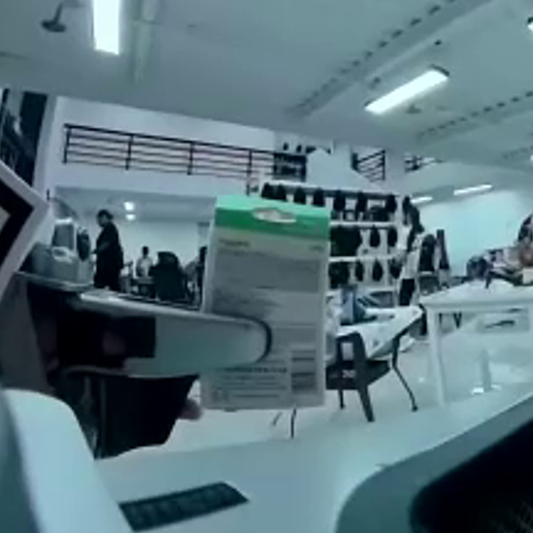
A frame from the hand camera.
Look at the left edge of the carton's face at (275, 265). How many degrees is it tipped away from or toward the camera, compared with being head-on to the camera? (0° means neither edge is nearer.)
2 degrees toward the camera

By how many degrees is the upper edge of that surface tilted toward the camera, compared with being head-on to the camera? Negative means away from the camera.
0

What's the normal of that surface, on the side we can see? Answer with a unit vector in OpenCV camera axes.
x=0.02, y=0.01, z=-1.00

